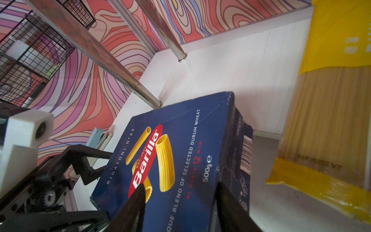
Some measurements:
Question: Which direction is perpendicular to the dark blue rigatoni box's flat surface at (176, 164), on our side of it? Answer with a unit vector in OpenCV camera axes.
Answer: (-0.61, -0.54, -0.58)

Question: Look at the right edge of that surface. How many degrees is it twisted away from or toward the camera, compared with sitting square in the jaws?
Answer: toward by 40°

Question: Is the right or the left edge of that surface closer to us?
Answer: right

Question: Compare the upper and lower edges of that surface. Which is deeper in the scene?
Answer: upper

